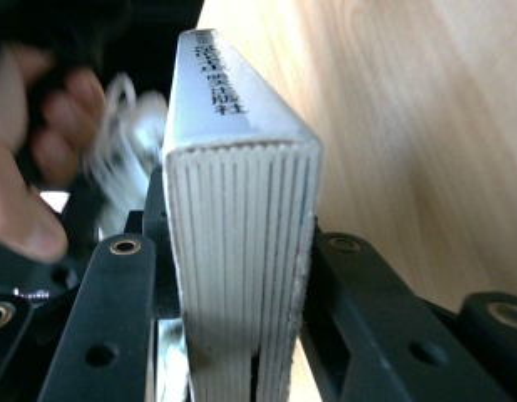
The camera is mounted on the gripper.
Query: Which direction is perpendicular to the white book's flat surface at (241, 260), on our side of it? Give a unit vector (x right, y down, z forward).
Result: [0.15, 0.48, -0.87]
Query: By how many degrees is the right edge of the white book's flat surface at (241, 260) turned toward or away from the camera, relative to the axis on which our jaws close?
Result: toward the camera by 1 deg
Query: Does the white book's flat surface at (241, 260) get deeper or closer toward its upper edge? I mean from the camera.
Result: closer
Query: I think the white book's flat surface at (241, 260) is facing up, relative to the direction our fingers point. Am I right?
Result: no
